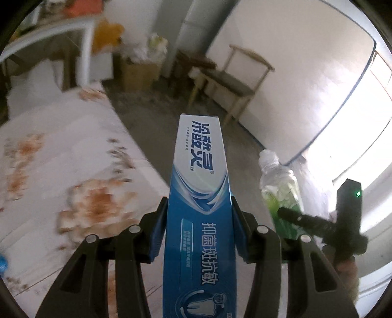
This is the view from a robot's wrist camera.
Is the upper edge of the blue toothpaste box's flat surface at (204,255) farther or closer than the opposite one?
Farther
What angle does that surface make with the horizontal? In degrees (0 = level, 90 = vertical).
17 degrees
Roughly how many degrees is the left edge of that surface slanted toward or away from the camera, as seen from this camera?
7 degrees toward the camera
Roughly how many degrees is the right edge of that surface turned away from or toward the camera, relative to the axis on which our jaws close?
3 degrees away from the camera
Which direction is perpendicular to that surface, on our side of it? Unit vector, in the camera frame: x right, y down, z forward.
x=0.07, y=-0.71, z=-0.70
